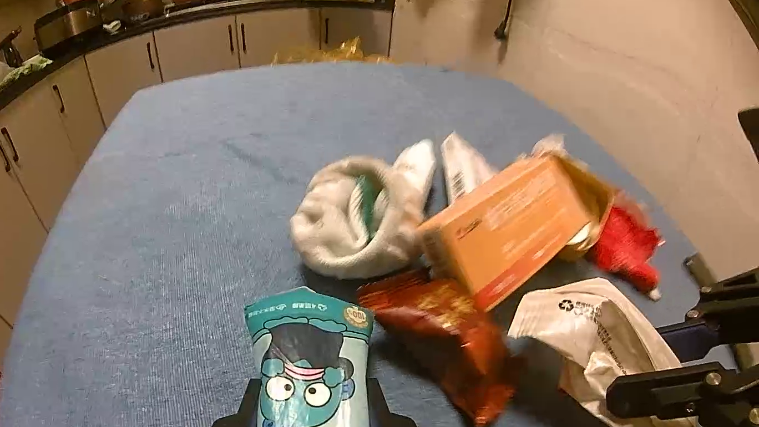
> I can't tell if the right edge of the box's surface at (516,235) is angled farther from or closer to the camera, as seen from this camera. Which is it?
farther
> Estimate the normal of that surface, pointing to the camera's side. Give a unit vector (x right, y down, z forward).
[0.32, -0.29, -0.90]
